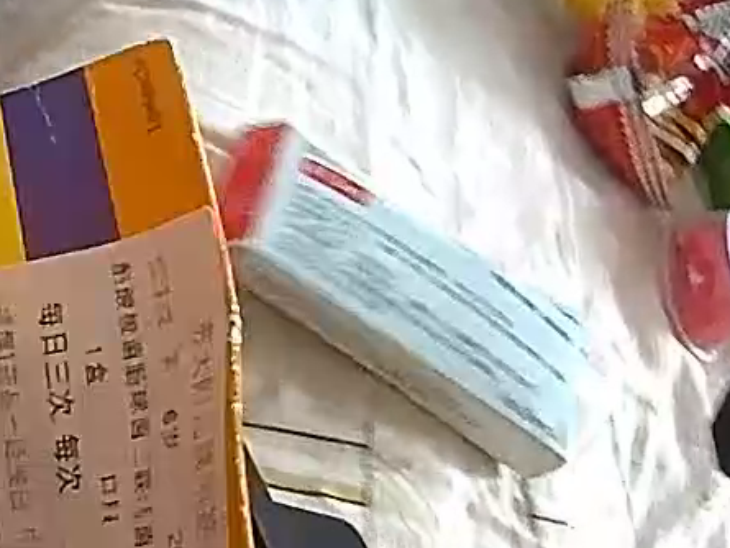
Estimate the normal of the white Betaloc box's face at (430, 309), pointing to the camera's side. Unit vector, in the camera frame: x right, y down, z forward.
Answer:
(0.57, -0.34, -0.75)
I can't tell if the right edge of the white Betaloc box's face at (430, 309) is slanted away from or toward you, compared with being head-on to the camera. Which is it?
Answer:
Away from me.
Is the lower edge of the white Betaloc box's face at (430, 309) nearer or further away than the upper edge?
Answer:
Nearer.
